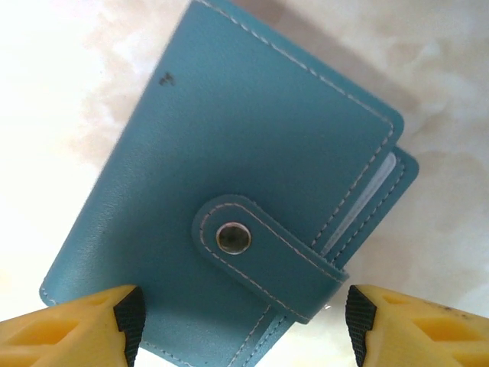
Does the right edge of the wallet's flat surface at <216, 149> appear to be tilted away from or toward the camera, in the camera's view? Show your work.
Normal (right, down, forward): x=-0.08, y=0.24, z=-0.97
Result: Toward the camera.

